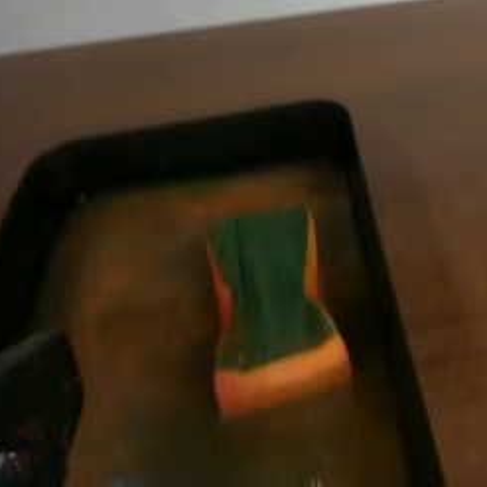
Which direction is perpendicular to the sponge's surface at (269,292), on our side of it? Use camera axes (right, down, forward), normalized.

[-0.13, -0.69, -0.72]

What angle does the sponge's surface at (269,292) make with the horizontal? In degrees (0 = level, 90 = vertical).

6 deg

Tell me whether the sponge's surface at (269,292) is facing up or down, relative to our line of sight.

up

